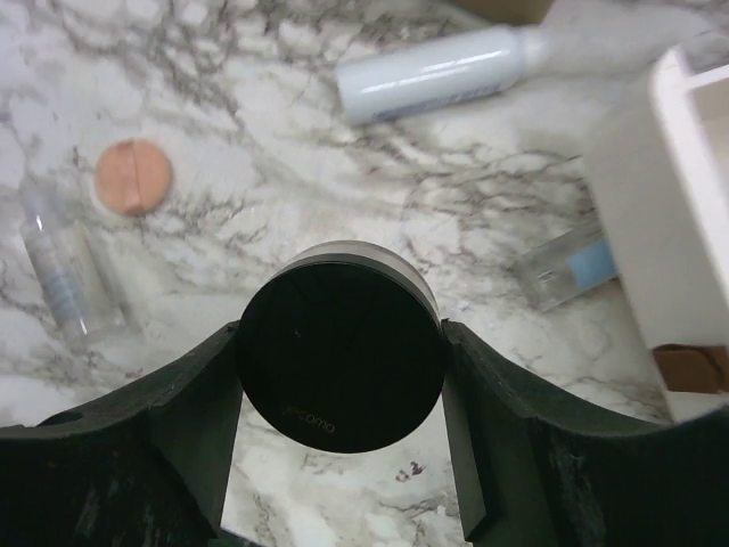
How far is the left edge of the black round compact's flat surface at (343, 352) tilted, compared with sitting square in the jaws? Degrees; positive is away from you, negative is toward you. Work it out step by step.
Normal (right, down, forward): [-0.09, 0.21, -0.97]
Line between the fingertips: [1.00, -0.02, -0.02]
Result: 4

